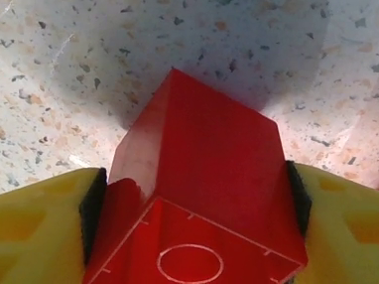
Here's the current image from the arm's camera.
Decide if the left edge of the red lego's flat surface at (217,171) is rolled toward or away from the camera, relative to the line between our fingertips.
Toward.
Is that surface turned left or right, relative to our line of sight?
Right.
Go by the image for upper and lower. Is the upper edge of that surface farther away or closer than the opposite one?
Farther away.
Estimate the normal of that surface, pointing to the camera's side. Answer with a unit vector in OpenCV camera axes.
(0.48, -0.60, -0.64)
